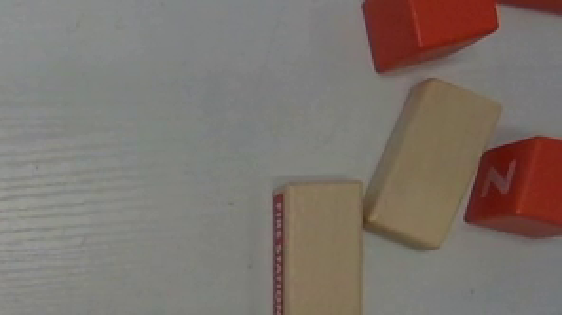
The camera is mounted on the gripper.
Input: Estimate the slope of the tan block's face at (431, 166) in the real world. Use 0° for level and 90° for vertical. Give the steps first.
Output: Normal (right, down, forward): [0.32, -0.16, -0.93]
Up: [0.34, -0.17, -0.92]
Result: 1 deg.
